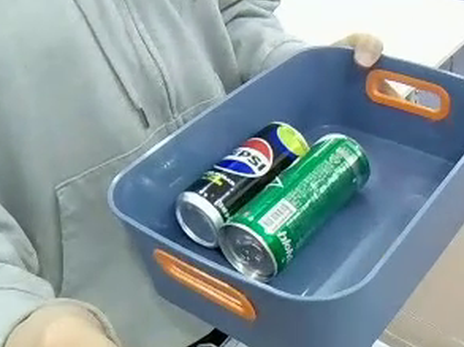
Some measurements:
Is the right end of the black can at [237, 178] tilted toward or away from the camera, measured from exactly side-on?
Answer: Away
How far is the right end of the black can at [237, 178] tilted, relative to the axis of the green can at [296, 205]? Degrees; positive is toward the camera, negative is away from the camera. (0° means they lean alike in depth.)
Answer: -2
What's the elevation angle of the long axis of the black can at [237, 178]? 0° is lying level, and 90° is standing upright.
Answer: 4°
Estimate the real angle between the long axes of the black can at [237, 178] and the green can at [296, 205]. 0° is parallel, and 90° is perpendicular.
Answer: 2°
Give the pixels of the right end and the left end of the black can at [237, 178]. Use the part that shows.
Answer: [295, 129] and [180, 228]
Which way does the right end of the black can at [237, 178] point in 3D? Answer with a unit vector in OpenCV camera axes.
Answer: x=0.61, y=-0.53, z=0.59
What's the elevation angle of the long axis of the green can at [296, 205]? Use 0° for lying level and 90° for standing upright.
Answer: 2°
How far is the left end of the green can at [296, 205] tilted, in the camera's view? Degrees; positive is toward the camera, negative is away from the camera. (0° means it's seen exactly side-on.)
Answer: 37
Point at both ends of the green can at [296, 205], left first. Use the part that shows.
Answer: [234, 266] and [359, 145]
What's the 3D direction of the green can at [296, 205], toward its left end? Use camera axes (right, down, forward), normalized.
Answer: x=-0.63, y=0.55, z=-0.55
